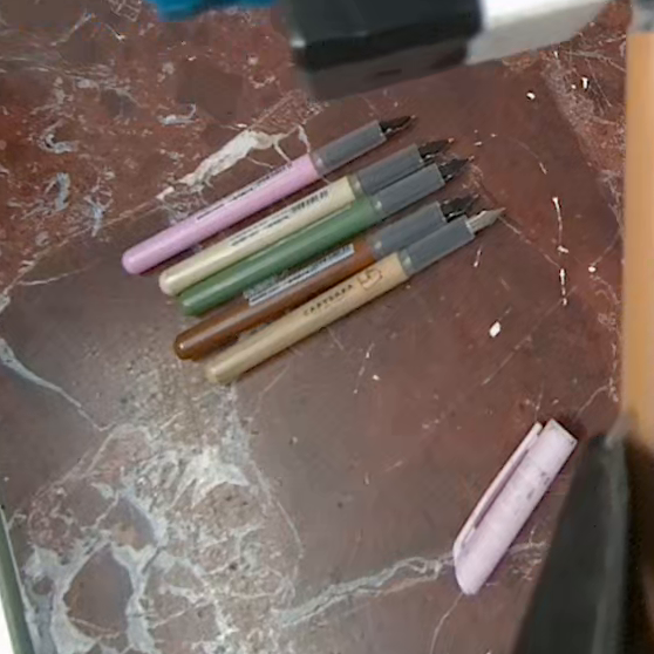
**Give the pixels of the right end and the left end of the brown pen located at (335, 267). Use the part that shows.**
(472, 195) and (174, 351)

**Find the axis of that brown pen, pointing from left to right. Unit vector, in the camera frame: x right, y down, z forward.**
x=0.88, y=-0.41, z=-0.22

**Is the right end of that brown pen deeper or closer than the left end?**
Closer

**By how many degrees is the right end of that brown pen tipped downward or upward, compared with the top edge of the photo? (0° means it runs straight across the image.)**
28 degrees upward

